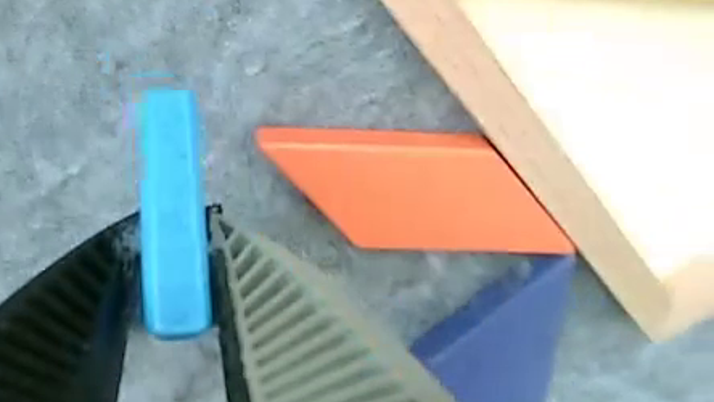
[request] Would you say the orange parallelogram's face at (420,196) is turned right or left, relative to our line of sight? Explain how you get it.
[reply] Normal (right, down, forward): (0.19, 0.51, -0.84)
Result: right
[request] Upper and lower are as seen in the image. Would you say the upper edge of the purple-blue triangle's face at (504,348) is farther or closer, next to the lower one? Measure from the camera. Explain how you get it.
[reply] Normal (right, down, forward): (0.22, 0.51, -0.83)
Result: closer
